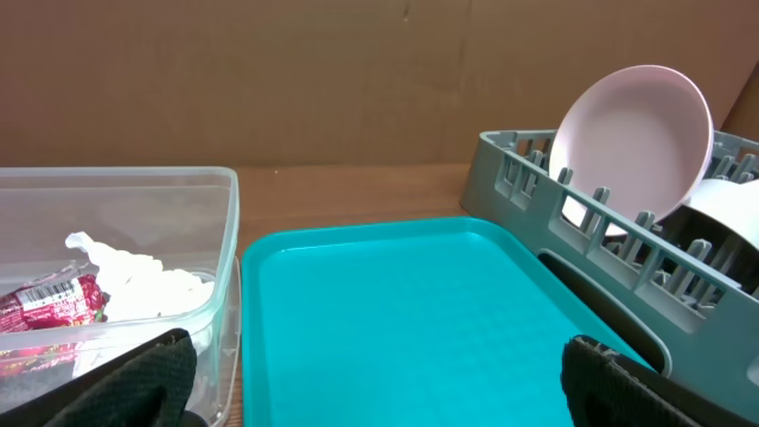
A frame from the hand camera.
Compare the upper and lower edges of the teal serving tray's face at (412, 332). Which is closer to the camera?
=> lower
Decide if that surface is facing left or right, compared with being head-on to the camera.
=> right
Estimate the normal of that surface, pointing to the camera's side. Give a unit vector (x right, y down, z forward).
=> (0.09, -0.86, -0.50)
